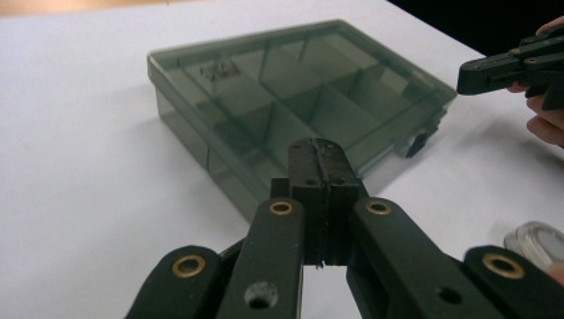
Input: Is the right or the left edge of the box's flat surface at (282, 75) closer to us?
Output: Left
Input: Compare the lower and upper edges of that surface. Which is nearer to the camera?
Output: Lower
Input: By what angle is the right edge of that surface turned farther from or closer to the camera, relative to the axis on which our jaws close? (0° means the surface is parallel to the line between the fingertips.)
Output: 15° farther
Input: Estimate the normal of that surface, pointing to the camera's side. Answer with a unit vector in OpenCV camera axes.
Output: (0.26, -0.65, -0.71)
